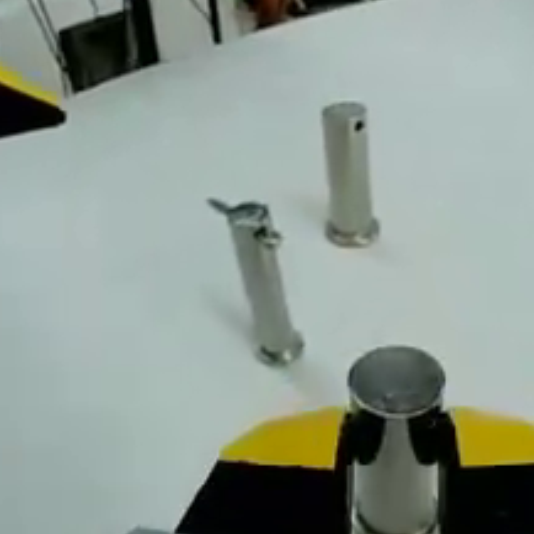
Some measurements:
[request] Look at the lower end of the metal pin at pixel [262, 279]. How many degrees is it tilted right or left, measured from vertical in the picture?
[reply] 12 deg right
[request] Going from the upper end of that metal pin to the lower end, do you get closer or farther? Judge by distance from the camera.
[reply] Farther
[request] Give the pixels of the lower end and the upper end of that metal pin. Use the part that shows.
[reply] [282, 364] and [245, 192]
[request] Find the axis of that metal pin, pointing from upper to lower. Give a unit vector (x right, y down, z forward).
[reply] x=0.15, y=0.77, z=0.62
